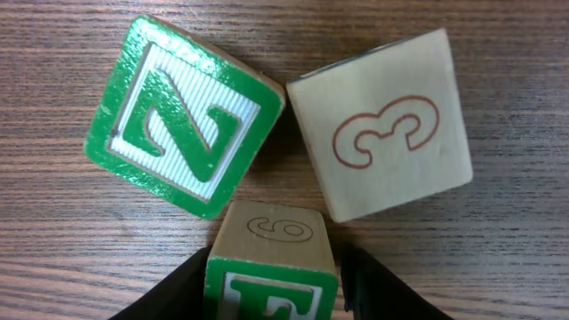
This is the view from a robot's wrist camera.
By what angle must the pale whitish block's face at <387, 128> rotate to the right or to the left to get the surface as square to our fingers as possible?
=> Turn it 2° right.
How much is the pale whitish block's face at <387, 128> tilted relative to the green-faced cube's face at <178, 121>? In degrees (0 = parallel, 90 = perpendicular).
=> 1°.
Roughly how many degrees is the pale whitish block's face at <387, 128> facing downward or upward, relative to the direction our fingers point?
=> 9° up.
